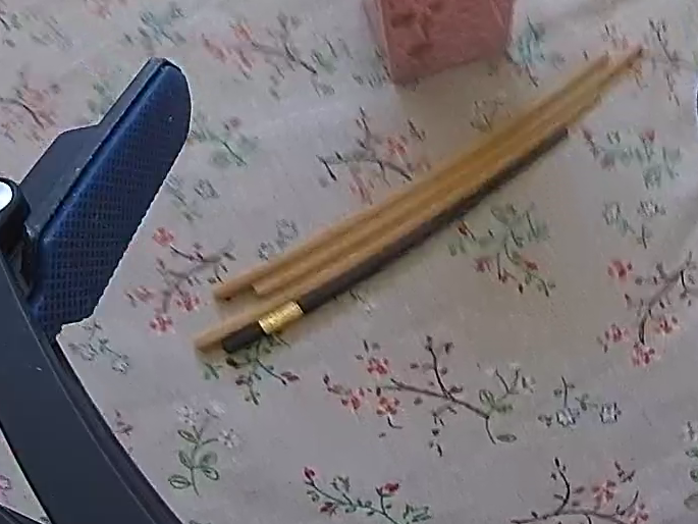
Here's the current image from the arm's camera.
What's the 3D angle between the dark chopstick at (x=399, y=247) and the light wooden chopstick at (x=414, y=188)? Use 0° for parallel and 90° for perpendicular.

3°

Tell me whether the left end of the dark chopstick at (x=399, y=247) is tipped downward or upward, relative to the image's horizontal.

Down

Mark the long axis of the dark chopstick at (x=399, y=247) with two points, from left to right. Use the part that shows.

(x=221, y=349) and (x=568, y=127)

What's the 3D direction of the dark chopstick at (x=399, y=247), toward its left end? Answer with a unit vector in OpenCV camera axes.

x=-0.83, y=0.55, z=-0.06

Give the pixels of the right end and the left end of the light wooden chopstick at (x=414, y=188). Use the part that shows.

(x=606, y=60) and (x=213, y=296)

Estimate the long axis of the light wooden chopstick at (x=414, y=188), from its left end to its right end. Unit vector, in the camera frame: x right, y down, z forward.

x=0.85, y=-0.52, z=0.02

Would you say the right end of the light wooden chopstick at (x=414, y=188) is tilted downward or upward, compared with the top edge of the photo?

Up

